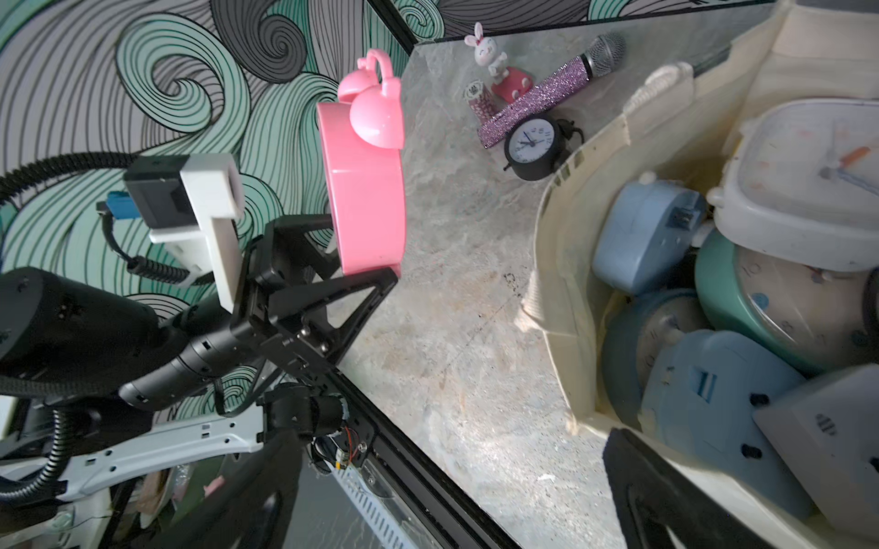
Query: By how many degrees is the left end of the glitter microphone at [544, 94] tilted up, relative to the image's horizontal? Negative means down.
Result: -33
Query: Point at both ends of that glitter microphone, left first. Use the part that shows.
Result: [479, 137] and [624, 42]
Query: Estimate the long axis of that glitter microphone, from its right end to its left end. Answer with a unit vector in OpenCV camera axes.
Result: [-0.82, 0.36, 0.45]
